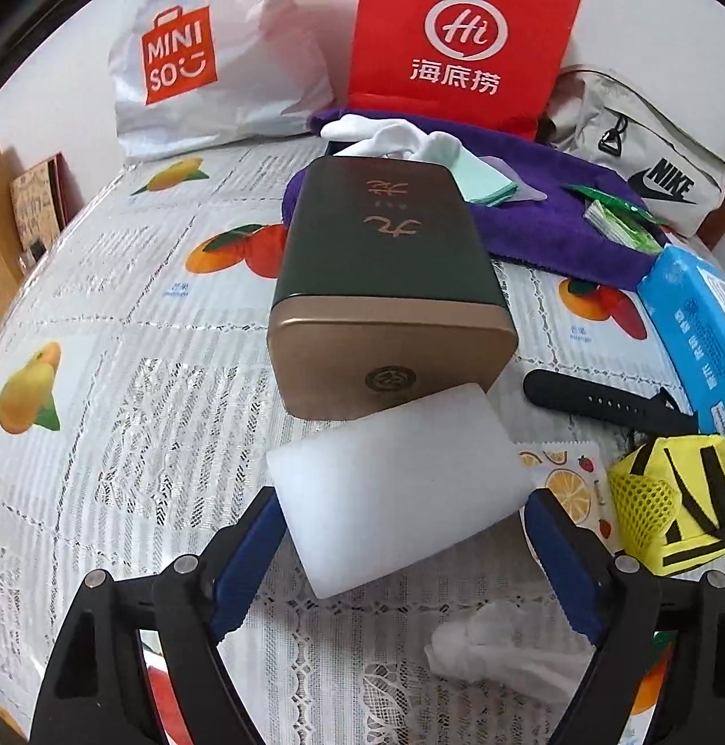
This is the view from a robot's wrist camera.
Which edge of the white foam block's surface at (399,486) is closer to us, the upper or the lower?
the lower edge
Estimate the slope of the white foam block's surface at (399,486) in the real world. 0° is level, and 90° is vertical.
3°
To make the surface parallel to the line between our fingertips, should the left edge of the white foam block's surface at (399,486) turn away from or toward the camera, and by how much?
turn it 8° away from the camera
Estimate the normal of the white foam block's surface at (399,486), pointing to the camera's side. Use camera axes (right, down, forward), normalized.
[0.04, -0.51, -0.86]
